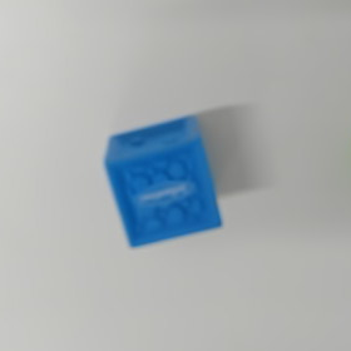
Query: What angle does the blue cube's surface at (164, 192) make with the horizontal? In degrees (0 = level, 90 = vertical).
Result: 1°.
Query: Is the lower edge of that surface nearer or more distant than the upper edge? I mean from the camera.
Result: More distant.
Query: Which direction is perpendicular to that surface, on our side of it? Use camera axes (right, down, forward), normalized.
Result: x=0.05, y=0.32, z=-0.95
